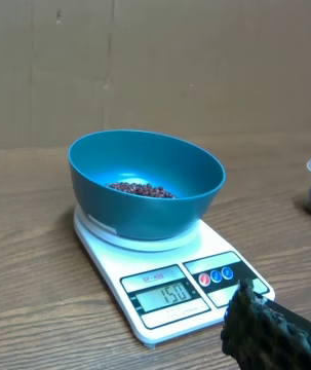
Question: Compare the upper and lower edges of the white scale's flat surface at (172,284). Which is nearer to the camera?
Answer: The lower edge.

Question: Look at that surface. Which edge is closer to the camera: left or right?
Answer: The left edge.

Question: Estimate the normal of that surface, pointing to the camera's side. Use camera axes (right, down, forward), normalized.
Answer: (0.24, -0.81, -0.54)

